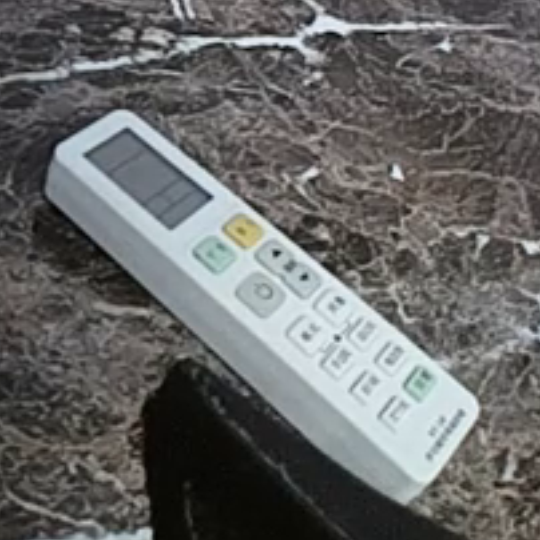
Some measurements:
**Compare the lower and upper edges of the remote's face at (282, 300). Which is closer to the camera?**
The lower edge.

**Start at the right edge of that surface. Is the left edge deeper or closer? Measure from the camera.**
Closer.

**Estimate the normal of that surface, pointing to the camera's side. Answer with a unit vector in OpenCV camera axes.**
x=0.32, y=-0.59, z=-0.74

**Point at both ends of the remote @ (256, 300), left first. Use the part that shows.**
(70, 132) and (439, 471)

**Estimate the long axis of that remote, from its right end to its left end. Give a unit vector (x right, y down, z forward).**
x=-0.74, y=-0.64, z=0.19

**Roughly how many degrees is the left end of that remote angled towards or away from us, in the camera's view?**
Away from us by 11°.

